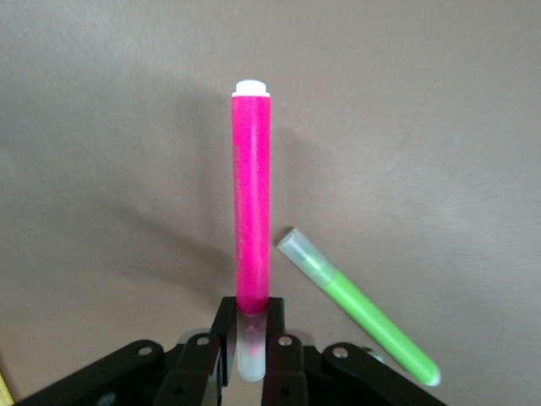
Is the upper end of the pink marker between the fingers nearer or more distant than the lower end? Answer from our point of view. Nearer
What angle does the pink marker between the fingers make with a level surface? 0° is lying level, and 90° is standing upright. 9°
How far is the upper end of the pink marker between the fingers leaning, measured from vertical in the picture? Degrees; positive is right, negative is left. -1
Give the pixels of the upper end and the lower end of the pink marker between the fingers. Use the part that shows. 250,80 and 254,314
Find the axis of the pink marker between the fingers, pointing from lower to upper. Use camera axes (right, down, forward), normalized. [0.00, -0.95, -0.30]
